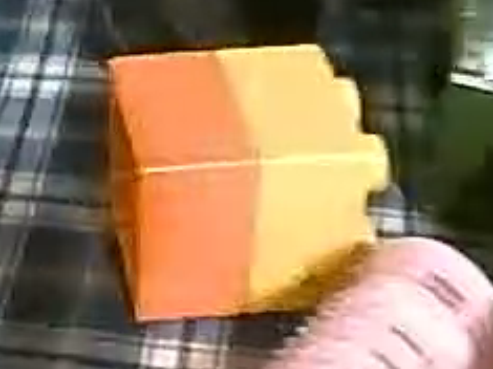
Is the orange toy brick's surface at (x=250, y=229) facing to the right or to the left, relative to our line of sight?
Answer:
Right
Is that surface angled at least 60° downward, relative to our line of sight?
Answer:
Nope
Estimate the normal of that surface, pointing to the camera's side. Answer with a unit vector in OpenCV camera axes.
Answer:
[0.22, 0.58, -0.79]
